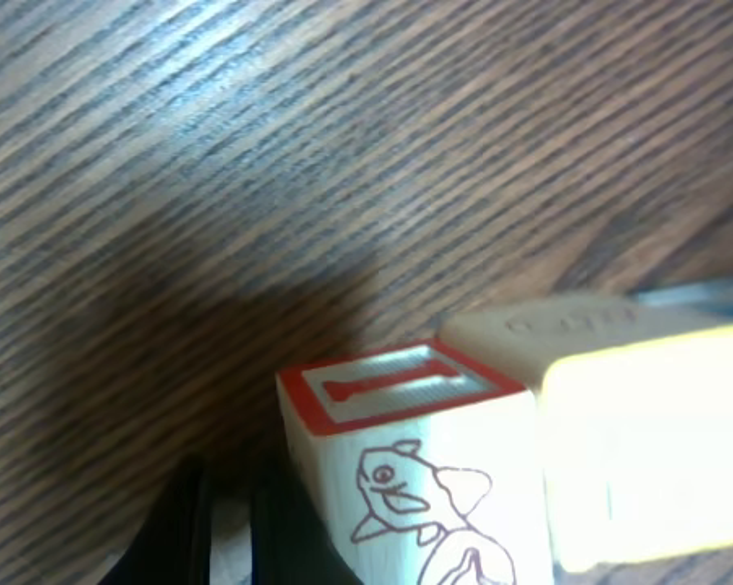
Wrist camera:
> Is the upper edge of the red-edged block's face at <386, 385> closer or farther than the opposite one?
farther
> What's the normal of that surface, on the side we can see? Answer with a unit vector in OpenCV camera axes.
(-0.13, -0.96, -0.24)
